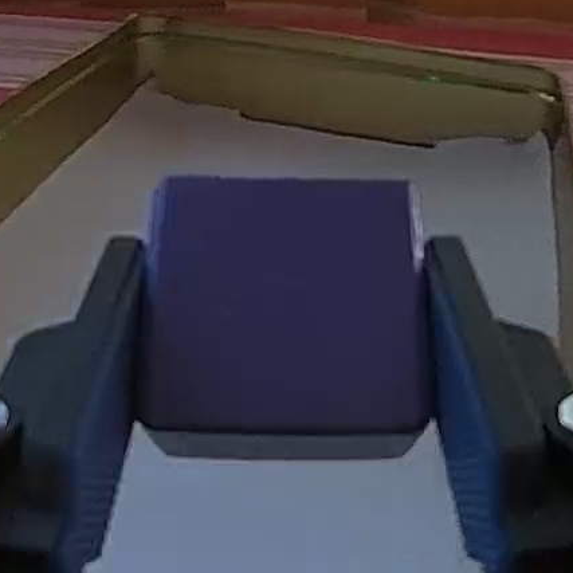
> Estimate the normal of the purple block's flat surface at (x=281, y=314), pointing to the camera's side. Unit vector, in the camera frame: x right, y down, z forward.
x=0.00, y=-0.38, z=-0.93
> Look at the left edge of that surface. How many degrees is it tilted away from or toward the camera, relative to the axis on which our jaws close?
1° away from the camera.
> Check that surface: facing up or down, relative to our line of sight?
Up.
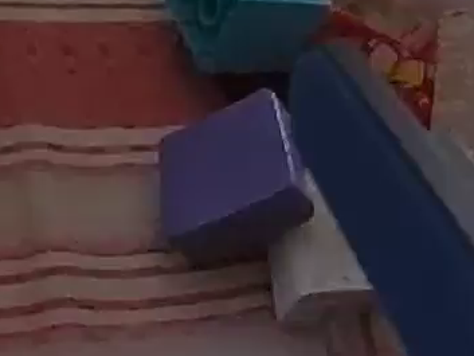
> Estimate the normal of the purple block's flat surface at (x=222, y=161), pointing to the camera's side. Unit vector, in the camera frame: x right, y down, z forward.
x=-0.45, y=-0.45, z=-0.77
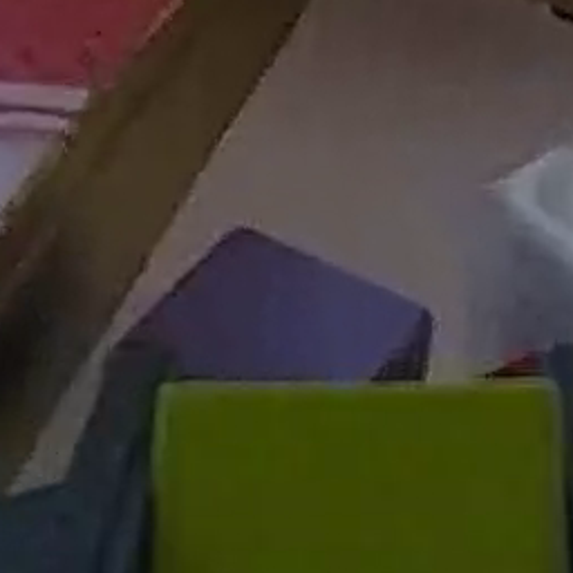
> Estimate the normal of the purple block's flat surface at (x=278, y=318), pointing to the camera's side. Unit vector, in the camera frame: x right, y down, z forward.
x=-0.02, y=-0.72, z=-0.70
